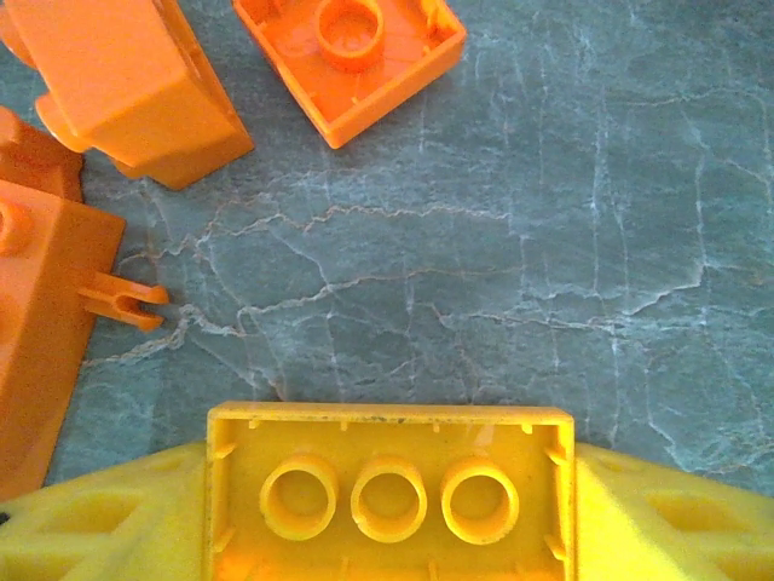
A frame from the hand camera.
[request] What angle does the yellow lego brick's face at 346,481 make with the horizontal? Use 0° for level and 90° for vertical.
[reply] 2 deg
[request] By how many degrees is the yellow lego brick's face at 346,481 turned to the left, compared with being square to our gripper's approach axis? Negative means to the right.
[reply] 0
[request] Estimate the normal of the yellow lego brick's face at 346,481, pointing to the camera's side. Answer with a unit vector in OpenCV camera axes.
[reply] x=-0.01, y=-0.02, z=-1.00
